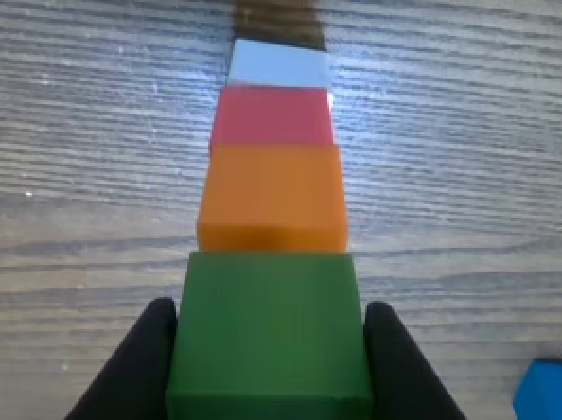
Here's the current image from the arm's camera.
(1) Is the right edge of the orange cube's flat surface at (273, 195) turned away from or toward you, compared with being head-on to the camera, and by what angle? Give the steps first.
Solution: Normal (right, down, forward): x=0.03, y=-0.77, z=-0.64
Result: Away by 2 degrees.
